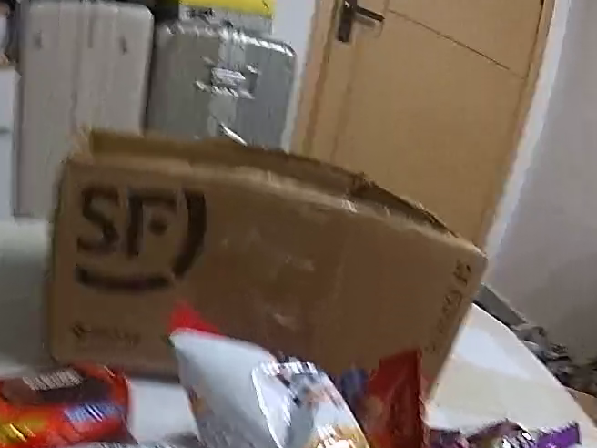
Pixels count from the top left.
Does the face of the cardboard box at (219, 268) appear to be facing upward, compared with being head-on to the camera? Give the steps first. Normal (right, down, forward): x=0.22, y=0.35, z=-0.91
Result: no
